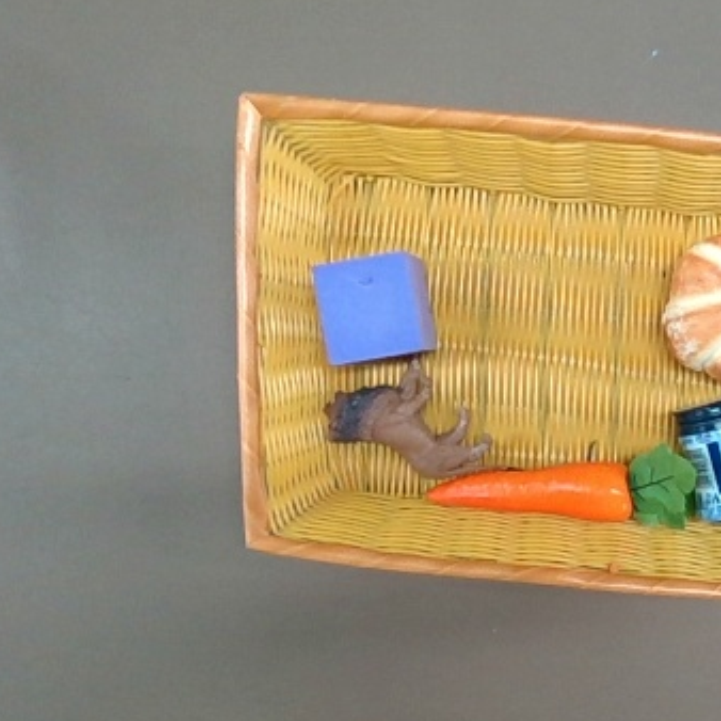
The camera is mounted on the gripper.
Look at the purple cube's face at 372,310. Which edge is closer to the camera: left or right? Right
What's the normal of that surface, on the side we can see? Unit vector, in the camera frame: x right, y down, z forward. x=-0.28, y=0.02, z=-0.96
